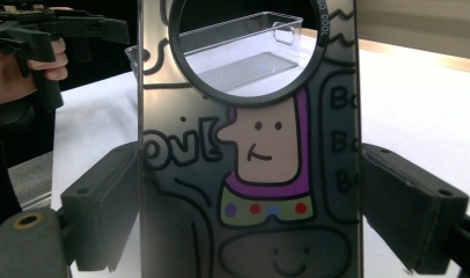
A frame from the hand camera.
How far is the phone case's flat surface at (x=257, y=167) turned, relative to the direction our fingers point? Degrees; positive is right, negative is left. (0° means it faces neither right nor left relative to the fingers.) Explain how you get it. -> Normal (right, down, forward): x=0.01, y=-0.02, z=-1.00
Fingers: x=-0.04, y=-0.31, z=0.95
Result: -2
